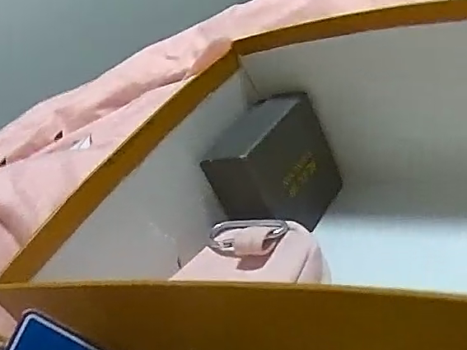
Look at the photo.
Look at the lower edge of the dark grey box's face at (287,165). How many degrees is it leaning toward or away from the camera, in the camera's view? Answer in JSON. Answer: {"direction": "toward", "degrees": 5}
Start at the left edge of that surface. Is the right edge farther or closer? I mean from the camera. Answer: farther
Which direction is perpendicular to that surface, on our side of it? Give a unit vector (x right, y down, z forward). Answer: x=0.75, y=-0.06, z=-0.66
